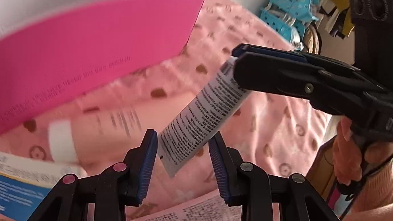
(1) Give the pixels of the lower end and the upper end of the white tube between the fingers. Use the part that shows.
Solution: 158,167 and 245,64
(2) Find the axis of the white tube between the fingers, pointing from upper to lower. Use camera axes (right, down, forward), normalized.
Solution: x=-0.56, y=0.70, z=0.46
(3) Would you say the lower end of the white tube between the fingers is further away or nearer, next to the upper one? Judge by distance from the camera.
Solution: further away
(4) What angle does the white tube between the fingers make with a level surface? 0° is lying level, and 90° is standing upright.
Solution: 62°
